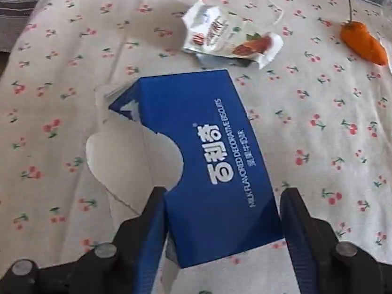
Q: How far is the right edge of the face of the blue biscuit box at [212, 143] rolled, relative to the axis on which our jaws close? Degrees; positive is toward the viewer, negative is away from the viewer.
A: -12
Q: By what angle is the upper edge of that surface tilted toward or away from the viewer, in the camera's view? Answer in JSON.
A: {"direction": "away", "degrees": 27}
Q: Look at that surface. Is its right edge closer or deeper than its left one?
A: Deeper
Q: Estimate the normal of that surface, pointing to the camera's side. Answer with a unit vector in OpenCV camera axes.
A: (0.14, -0.44, -0.89)
